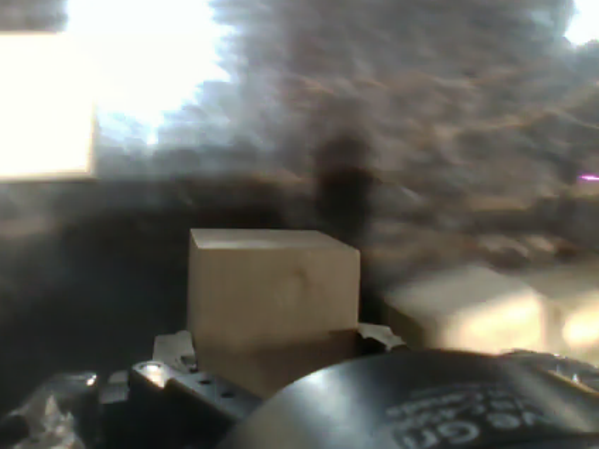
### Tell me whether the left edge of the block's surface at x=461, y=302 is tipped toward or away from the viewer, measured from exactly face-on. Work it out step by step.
Normal (right, down, forward): x=-0.26, y=-0.94, z=-0.23
Result: Away from the viewer

